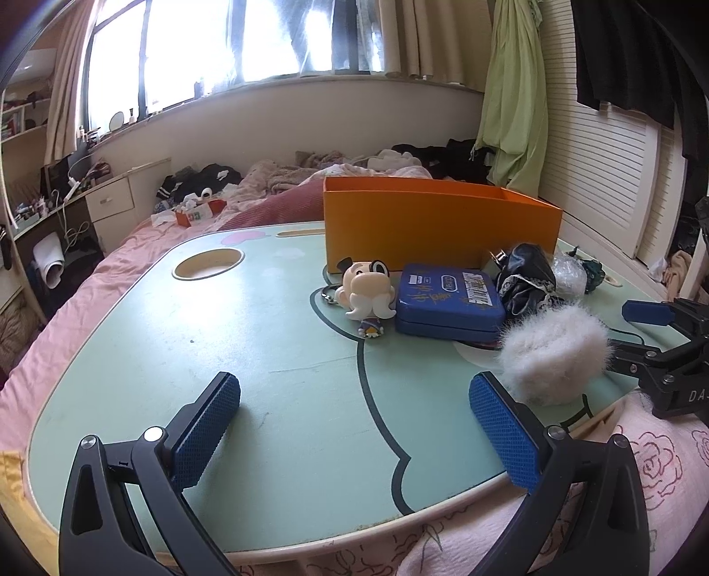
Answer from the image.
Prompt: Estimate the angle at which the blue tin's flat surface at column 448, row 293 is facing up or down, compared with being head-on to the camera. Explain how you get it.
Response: Normal (right, down, forward): [-0.02, -0.87, -0.49]
Result: up by 60 degrees

